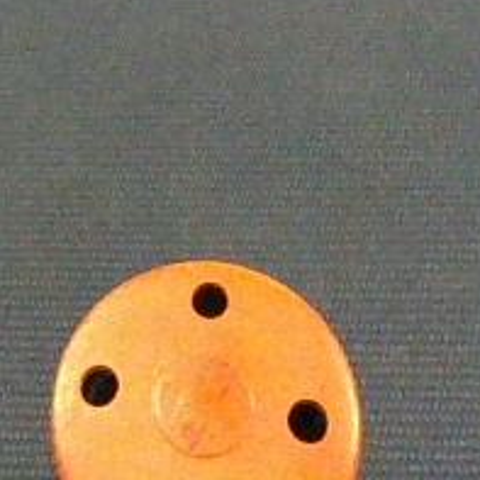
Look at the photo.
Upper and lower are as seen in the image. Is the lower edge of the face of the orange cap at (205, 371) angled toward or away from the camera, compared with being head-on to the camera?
Toward the camera
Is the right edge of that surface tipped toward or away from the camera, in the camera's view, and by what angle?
0°
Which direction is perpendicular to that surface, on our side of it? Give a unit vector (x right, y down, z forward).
x=0.02, y=-0.44, z=-0.90
